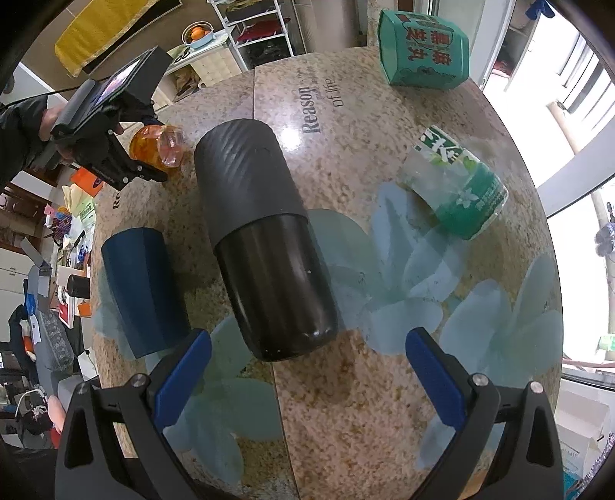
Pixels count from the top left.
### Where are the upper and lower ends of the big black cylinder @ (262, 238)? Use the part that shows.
(227, 121) and (304, 354)

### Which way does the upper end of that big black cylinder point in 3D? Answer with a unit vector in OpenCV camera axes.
x=-0.34, y=-0.93, z=0.15

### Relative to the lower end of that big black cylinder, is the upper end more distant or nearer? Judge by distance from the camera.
More distant.

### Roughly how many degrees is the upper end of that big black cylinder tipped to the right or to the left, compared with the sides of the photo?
18° left.

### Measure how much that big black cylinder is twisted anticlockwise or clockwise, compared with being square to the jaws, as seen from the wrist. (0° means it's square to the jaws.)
22° anticlockwise.

